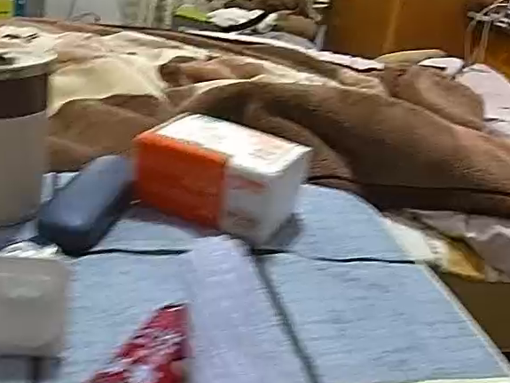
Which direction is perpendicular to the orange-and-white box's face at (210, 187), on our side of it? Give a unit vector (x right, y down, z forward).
[-0.37, 0.33, -0.87]
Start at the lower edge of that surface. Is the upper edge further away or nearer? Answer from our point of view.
Nearer.
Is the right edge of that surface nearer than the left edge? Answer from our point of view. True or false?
True.
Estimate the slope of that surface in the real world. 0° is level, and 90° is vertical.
88°.
